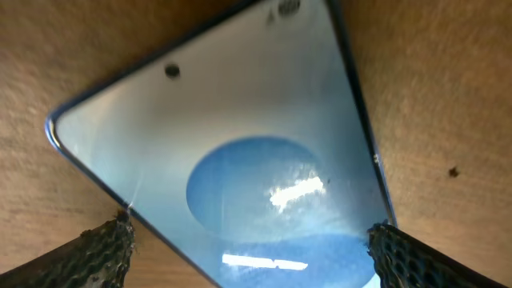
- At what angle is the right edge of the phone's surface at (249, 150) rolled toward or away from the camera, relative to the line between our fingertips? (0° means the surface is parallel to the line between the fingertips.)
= 4° away.
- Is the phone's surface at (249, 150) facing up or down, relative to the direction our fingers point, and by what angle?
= 4° down.
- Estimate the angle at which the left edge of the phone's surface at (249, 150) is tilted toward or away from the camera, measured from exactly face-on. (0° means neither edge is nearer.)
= 3° toward.
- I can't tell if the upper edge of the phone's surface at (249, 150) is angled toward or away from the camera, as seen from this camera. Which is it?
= Toward.
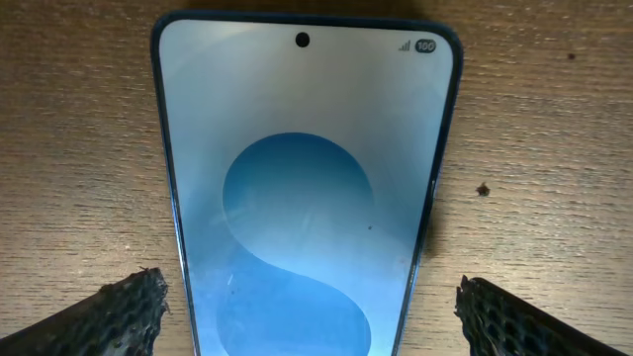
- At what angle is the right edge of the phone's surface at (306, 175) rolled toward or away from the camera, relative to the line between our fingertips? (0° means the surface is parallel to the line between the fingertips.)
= 3° toward.
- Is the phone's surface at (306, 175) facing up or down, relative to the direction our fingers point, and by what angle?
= 4° up.
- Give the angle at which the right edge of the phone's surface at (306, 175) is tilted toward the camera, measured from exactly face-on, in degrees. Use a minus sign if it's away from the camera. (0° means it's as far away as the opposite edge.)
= 5
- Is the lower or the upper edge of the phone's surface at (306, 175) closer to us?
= Upper.
